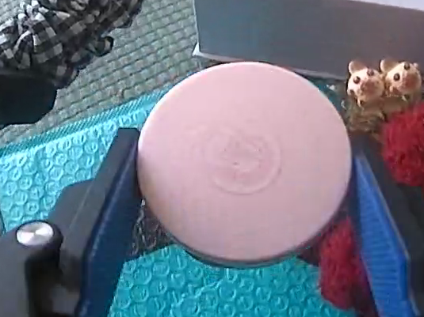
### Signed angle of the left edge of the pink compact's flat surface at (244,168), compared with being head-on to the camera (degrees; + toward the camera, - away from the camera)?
-3

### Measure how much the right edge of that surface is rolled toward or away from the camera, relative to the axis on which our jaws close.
Toward the camera by 3°.

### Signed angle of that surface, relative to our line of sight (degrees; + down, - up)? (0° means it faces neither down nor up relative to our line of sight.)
-16

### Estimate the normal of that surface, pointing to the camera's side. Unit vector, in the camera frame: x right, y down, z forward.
(-0.11, -0.30, -0.95)

